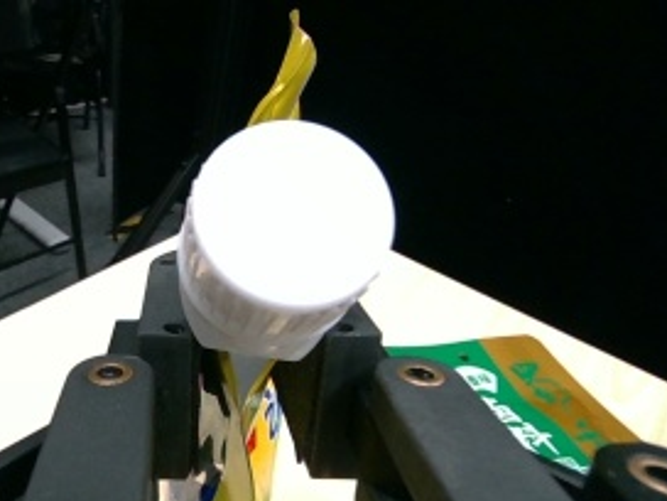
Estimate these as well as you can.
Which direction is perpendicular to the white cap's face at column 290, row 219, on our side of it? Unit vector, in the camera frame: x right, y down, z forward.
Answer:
(0.21, -0.22, -0.95)
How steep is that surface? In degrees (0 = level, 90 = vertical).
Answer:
45°
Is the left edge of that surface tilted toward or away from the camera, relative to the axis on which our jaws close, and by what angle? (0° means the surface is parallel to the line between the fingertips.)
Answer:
Away by 2°
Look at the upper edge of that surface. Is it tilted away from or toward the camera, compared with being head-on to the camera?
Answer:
Away
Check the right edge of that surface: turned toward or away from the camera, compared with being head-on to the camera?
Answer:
Away
